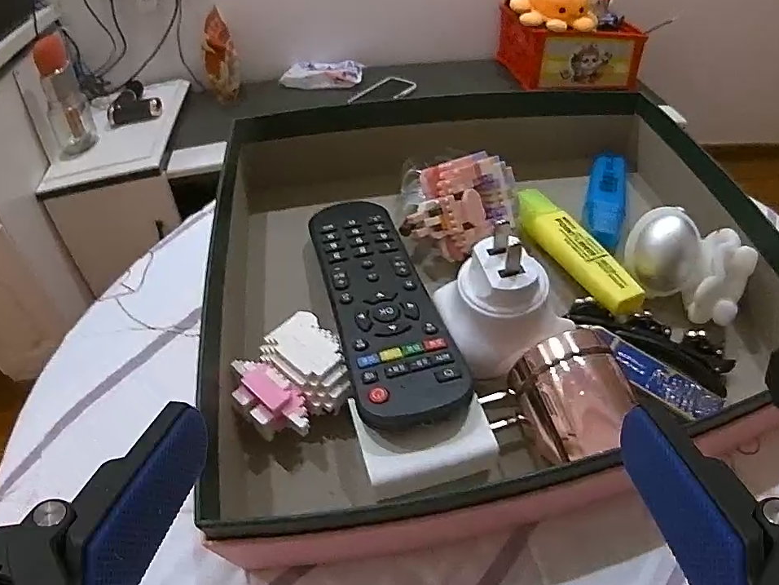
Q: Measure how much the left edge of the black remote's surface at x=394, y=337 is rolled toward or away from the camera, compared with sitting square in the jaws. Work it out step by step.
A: Normal (right, down, forward): (-0.05, -0.75, -0.66)
Line between the fingertips: (1.00, 0.01, -0.02)
Result: 2 degrees away
